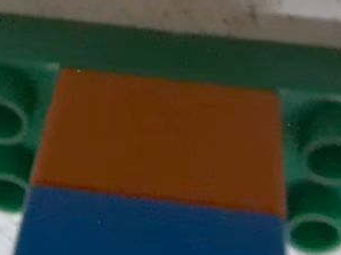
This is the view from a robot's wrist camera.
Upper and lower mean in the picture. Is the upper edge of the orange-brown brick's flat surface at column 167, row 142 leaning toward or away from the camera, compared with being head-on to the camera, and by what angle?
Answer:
Away by 41°.
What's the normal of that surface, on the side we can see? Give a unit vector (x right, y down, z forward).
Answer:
(0.05, -0.67, -0.74)
